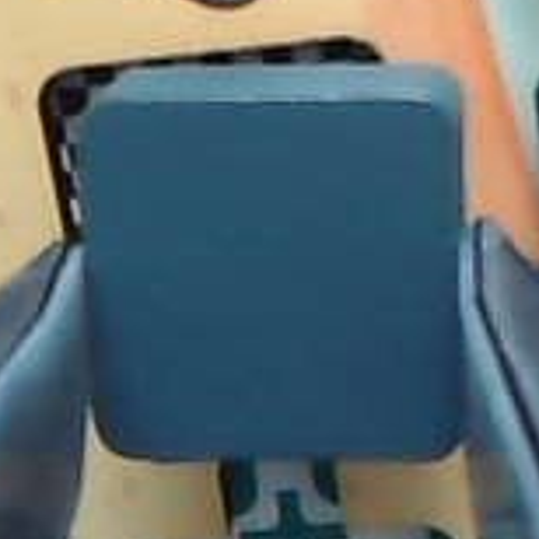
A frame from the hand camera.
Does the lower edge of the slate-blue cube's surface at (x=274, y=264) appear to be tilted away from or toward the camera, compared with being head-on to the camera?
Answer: Away from the camera.
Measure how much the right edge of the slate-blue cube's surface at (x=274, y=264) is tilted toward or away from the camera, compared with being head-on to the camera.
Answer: Toward the camera by 7 deg.
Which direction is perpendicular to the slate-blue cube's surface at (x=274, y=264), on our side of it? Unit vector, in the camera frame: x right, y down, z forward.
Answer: x=-0.12, y=0.35, z=-0.93
